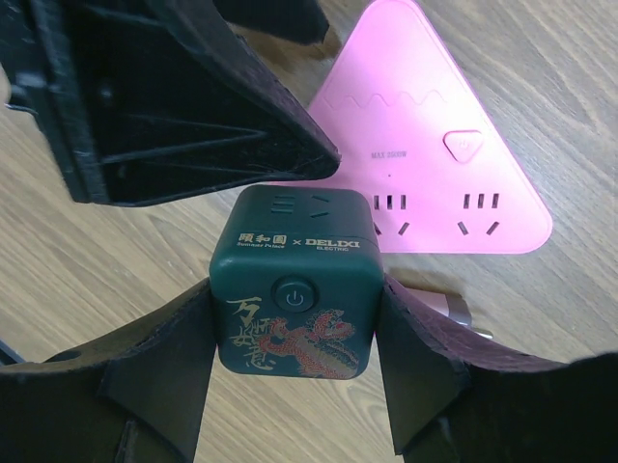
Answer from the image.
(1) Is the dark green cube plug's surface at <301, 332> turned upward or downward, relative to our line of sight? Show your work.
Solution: Normal (right, down, forward): x=-0.02, y=0.44, z=-0.90
Result: down
